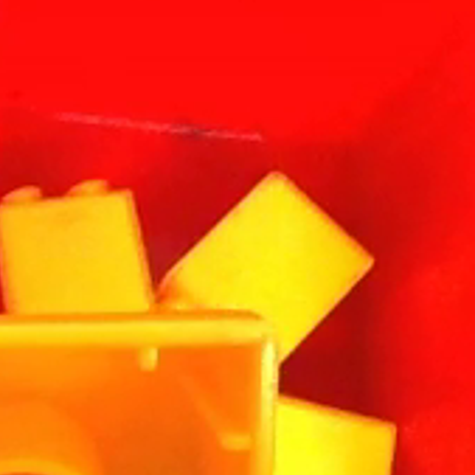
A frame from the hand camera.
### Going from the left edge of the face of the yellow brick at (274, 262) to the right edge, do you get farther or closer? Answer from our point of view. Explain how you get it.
Normal (right, down, forward): [0.27, -0.34, -0.90]
Result: Farther

